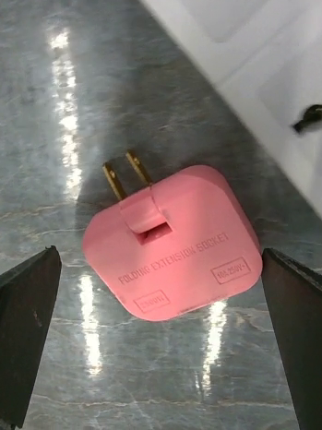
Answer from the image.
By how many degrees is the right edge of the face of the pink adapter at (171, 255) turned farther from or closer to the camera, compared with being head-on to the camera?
4° closer to the camera
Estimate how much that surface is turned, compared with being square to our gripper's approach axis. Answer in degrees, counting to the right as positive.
-5
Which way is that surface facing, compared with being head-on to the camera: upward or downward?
downward
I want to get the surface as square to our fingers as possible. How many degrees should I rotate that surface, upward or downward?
turn it 23° downward
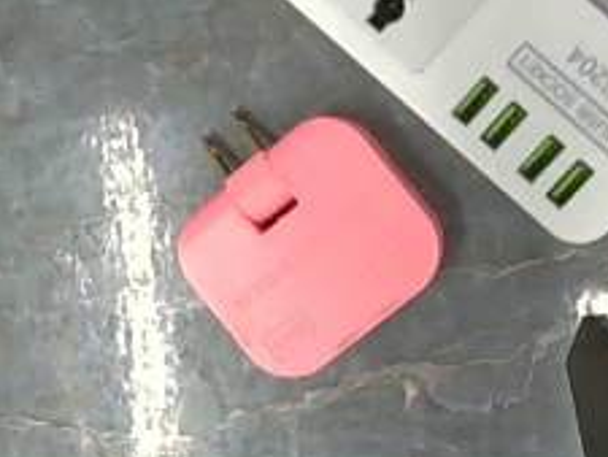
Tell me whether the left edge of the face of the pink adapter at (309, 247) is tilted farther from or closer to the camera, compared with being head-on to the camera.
farther from the camera
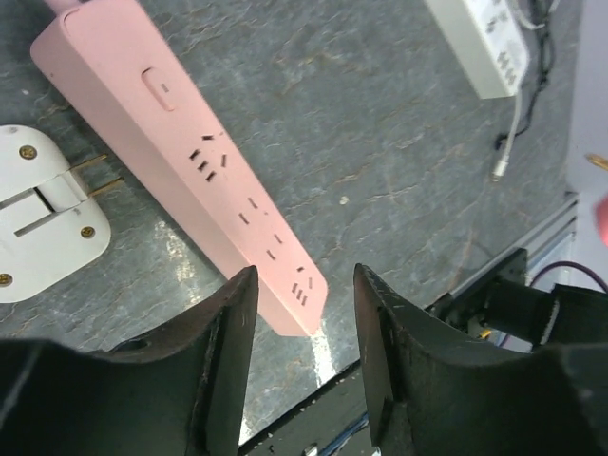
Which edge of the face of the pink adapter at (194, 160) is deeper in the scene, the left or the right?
the right edge
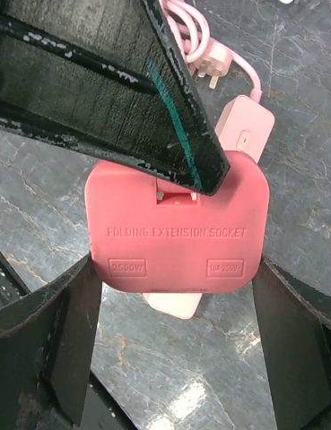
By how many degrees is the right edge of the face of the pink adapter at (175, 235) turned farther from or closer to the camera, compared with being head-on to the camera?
0°
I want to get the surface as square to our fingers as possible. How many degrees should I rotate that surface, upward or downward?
turn it 26° downward
